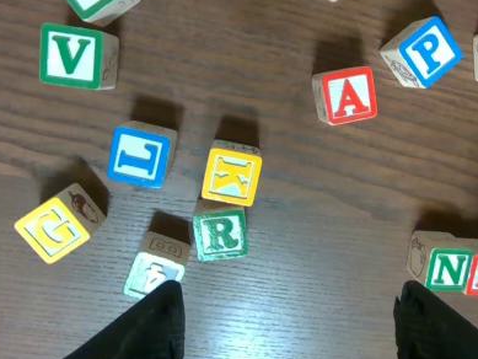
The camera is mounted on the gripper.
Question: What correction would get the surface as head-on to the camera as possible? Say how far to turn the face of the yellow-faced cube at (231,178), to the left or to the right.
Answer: 0 degrees

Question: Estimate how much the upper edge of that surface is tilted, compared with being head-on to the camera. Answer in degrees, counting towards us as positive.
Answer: 14

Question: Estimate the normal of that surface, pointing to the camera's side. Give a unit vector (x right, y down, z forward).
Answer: (0.02, 0.24, -0.97)

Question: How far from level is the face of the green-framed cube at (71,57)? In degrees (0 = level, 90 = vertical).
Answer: 1 degree

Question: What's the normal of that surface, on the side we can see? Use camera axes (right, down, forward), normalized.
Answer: (0.01, 0.26, -0.97)

